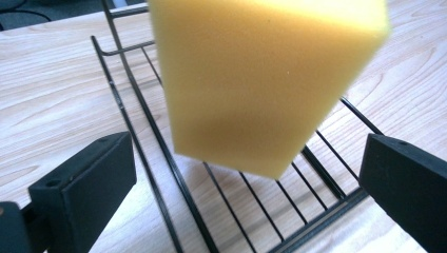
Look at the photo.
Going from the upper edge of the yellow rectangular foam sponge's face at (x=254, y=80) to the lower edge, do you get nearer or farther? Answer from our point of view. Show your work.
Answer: Normal (right, down, forward): x=-0.24, y=0.78, z=-0.58
Result: farther
